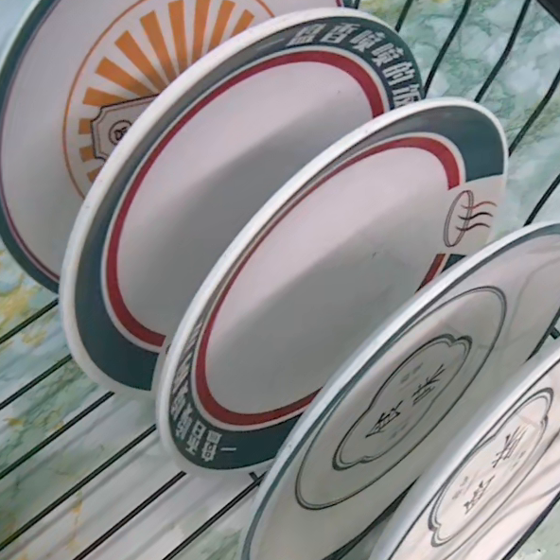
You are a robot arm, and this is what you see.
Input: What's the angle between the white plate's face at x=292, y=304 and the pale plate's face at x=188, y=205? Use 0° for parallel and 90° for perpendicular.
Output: 3 degrees
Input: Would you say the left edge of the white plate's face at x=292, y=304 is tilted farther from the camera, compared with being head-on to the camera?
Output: No
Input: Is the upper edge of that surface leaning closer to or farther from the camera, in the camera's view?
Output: Closer
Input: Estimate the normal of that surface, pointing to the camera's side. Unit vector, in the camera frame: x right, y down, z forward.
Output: x=0.67, y=0.52, z=-0.53
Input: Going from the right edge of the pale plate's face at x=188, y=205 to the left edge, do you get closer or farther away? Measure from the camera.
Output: Closer
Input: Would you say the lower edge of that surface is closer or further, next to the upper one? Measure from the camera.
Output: Further
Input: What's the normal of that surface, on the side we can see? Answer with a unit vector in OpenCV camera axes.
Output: x=0.67, y=0.55, z=-0.49
